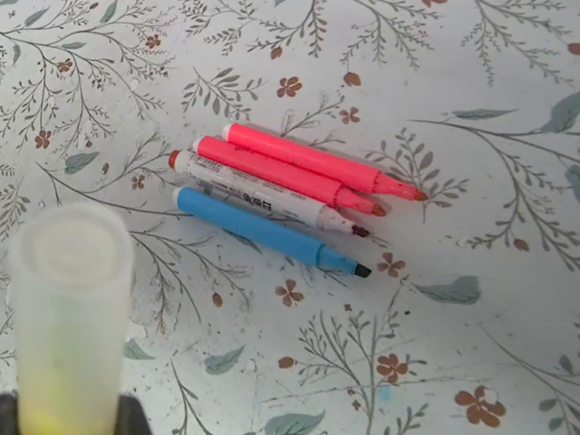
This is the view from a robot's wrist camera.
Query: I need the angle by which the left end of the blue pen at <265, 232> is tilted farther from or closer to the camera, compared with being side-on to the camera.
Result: farther from the camera by 19 degrees
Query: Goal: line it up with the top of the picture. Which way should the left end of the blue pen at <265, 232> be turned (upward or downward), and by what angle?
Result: turn it downward by 22 degrees
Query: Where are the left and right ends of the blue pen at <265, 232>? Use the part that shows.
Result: <175, 195> and <369, 275>
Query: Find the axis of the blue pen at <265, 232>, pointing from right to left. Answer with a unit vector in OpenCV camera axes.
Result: [-0.90, -0.32, 0.29]
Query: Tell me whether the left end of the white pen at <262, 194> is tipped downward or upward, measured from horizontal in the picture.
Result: upward
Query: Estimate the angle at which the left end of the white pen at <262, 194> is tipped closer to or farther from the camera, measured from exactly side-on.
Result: farther from the camera by 21 degrees
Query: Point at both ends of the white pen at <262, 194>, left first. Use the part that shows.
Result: <169, 159> and <369, 234>
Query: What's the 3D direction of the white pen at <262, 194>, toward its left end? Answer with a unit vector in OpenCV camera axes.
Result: [-0.90, -0.33, 0.29]
